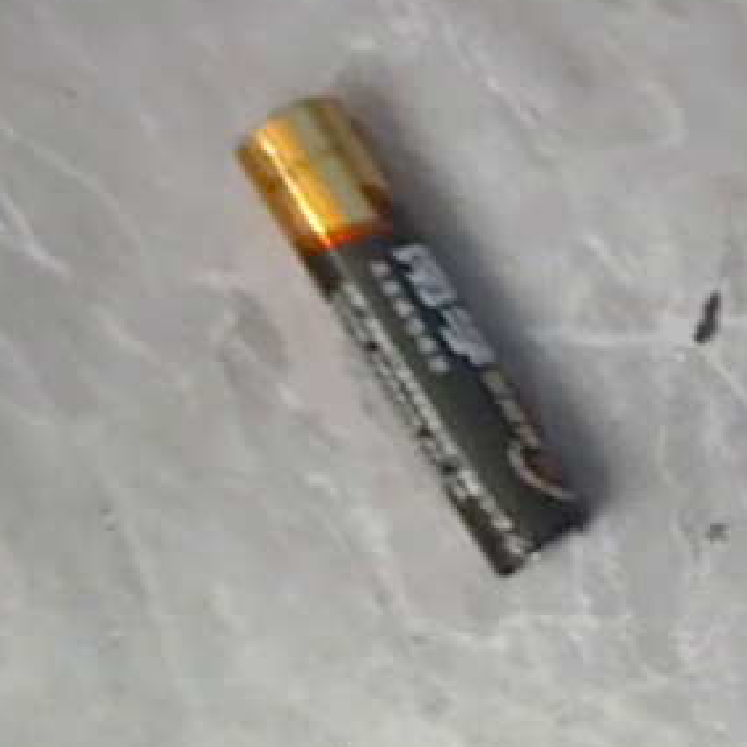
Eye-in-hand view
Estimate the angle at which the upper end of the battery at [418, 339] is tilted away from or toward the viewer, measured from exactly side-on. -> away from the viewer by 12 degrees
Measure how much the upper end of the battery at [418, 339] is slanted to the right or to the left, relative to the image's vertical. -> to the left by 31 degrees
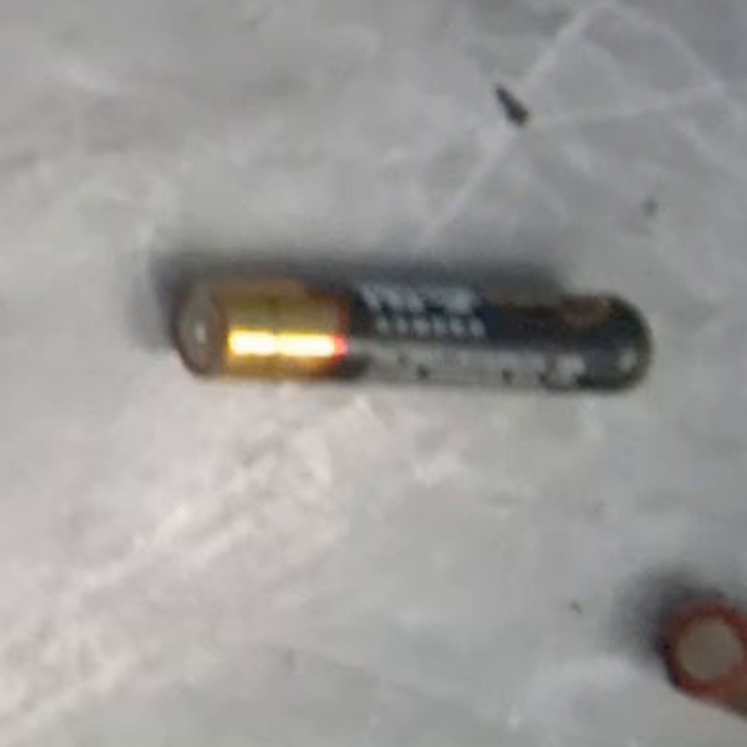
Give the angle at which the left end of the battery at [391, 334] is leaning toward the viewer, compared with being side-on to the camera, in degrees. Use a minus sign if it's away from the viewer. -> 34
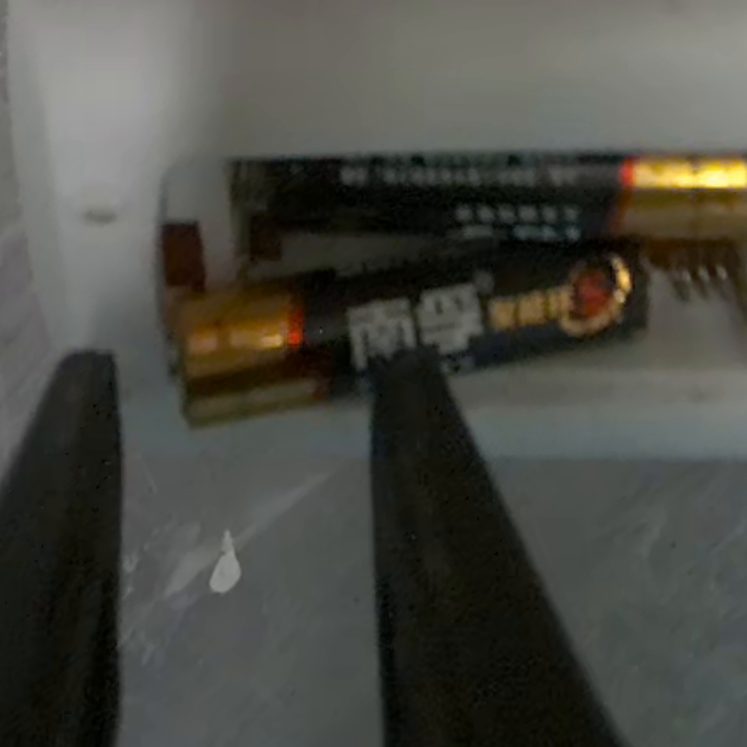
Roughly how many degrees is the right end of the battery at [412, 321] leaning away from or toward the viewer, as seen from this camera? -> toward the viewer by 1 degree
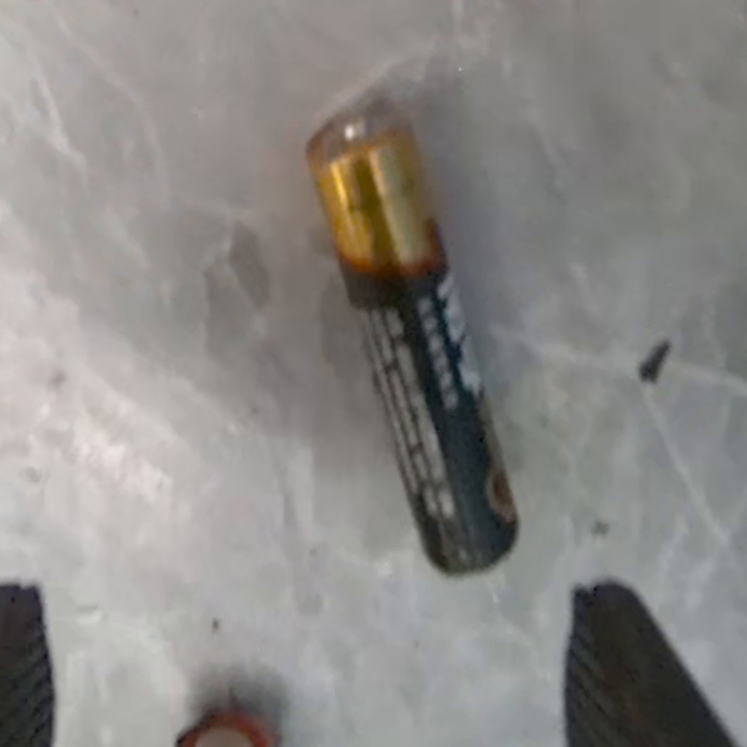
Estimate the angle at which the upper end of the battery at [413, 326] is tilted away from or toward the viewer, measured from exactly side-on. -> toward the viewer by 28 degrees
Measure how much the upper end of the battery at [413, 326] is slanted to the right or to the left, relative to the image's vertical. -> to the left by 15 degrees
